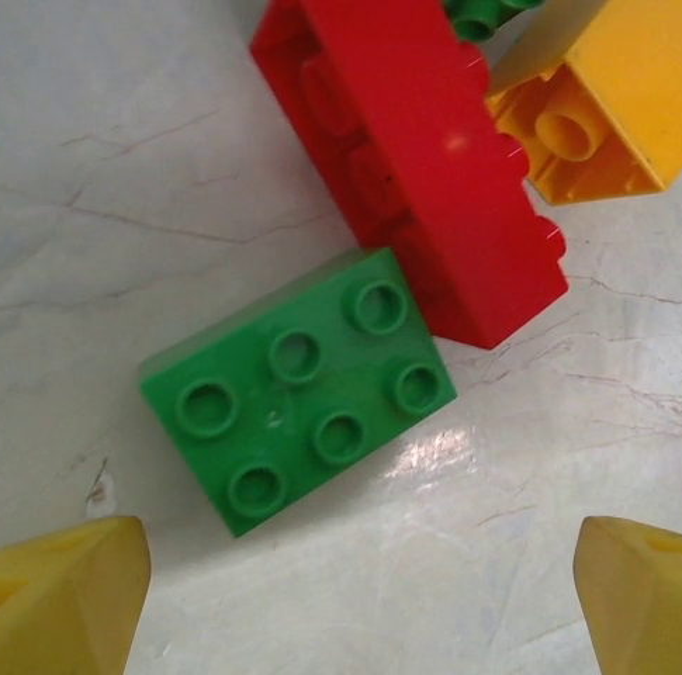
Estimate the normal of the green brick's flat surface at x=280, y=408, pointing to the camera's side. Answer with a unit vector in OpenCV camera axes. [0.29, 0.13, -0.95]
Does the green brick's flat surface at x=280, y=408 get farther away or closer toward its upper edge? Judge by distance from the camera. closer
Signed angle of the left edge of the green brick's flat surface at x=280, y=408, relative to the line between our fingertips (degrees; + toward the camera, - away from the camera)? 19
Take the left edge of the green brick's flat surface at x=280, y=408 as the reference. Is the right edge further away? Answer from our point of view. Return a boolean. true
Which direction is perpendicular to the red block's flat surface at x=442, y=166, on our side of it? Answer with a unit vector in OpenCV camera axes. [0.29, 0.15, -0.94]
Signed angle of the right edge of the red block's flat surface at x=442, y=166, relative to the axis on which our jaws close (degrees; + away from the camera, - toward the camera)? 19
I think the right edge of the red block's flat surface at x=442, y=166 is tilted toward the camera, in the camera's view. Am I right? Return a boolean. false
